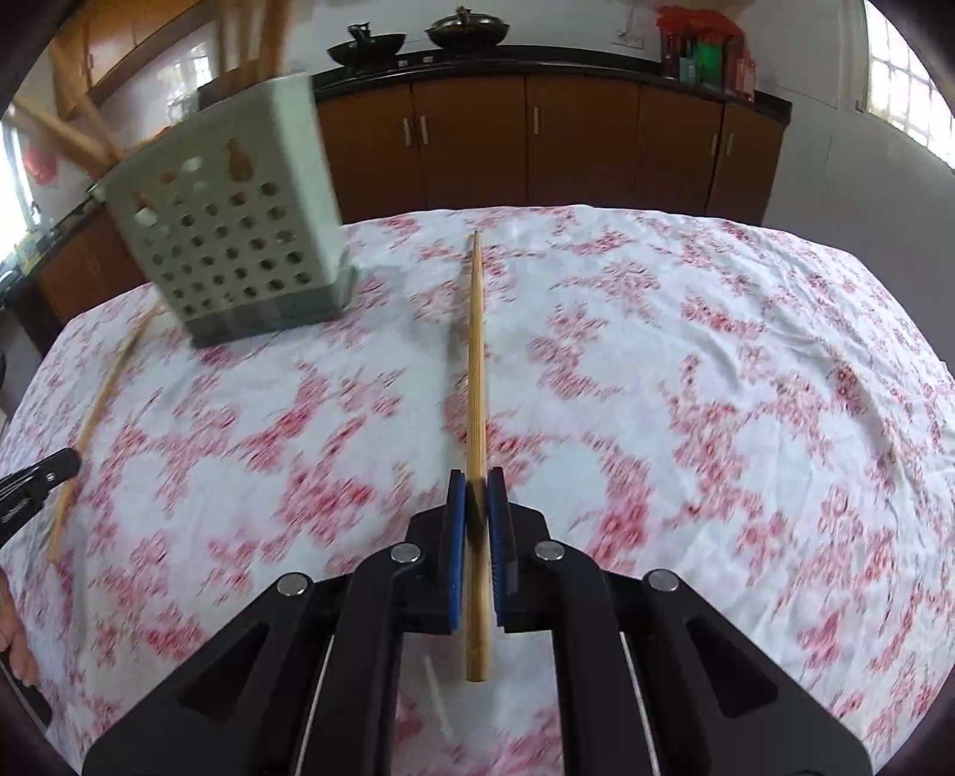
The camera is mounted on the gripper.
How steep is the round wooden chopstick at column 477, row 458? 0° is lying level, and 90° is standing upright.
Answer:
1 degree
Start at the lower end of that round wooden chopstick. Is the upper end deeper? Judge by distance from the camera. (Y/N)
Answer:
Y
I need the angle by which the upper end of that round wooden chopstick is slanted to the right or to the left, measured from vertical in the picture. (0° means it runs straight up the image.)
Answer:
0 degrees
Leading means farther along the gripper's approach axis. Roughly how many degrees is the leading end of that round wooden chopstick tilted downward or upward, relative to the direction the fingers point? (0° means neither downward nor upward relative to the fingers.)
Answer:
up by 34 degrees
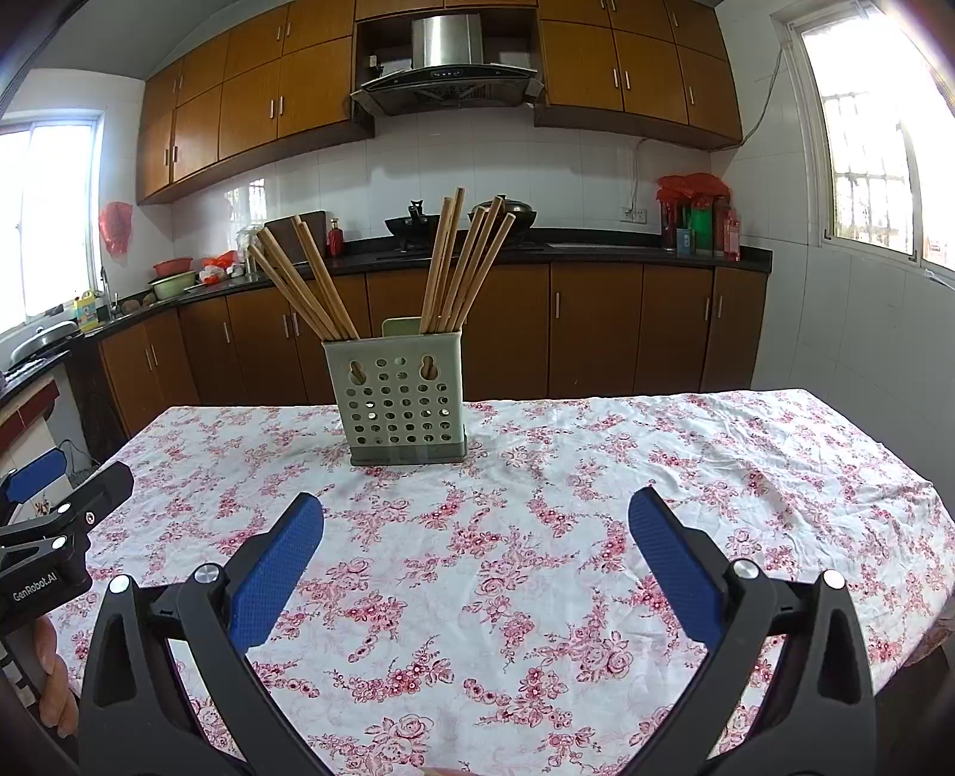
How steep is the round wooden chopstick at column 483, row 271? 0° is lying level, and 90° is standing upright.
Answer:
59 degrees
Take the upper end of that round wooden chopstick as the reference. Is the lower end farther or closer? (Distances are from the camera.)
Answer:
farther
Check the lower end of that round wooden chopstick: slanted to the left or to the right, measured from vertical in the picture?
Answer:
left
